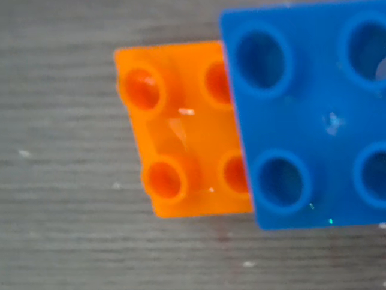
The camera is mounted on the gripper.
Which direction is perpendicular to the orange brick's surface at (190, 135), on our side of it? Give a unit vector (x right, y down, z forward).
x=-0.48, y=0.06, z=-0.88
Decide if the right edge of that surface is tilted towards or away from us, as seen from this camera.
Towards us.
